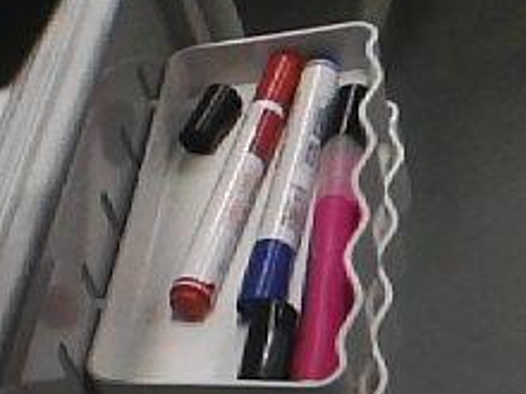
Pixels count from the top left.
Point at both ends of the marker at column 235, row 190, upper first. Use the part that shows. column 293, row 53 and column 180, row 320
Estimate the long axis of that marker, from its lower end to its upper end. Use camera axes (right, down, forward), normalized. [0.24, -0.68, 0.69]
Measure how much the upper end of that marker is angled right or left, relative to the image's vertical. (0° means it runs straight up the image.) 23° right
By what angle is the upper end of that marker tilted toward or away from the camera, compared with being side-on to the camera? 45° away from the camera
